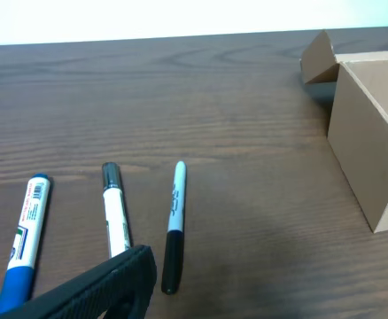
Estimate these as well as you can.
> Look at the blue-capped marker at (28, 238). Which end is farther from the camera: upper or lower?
the upper end
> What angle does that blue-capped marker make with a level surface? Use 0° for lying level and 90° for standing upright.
2°
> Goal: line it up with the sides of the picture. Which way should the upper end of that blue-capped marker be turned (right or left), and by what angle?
turn it 11° left
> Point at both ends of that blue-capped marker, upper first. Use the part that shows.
(39, 173) and (14, 310)
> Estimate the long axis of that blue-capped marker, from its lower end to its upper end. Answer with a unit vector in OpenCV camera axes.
x=-0.20, y=-0.68, z=0.71
